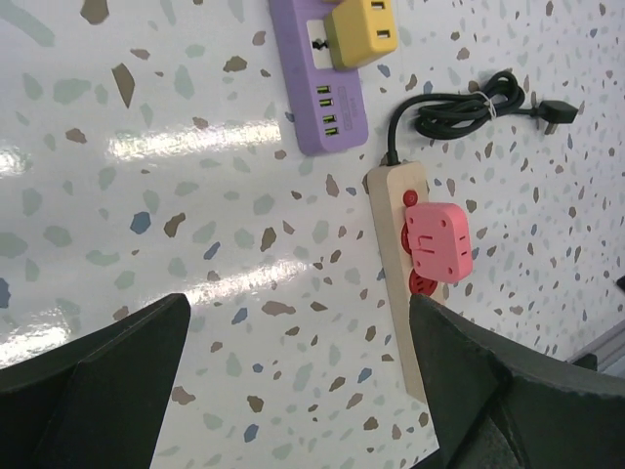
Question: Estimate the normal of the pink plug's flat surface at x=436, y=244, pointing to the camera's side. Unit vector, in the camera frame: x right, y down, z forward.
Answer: x=-0.86, y=0.30, z=-0.41

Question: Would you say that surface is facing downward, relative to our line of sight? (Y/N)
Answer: Y

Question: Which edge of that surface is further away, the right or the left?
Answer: The left edge

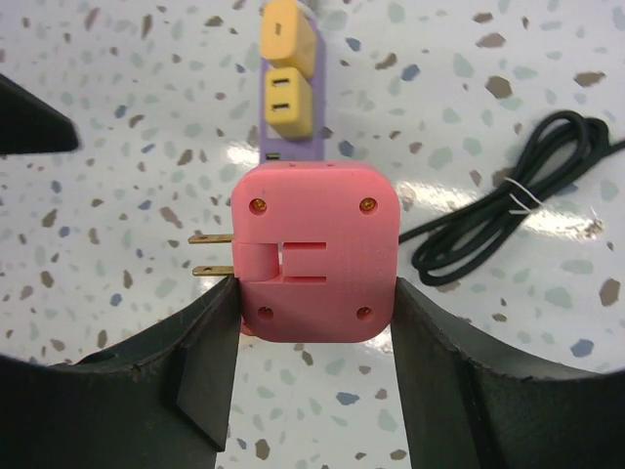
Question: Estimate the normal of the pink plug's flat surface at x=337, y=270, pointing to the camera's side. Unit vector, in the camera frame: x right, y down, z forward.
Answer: x=-0.06, y=0.33, z=-0.94

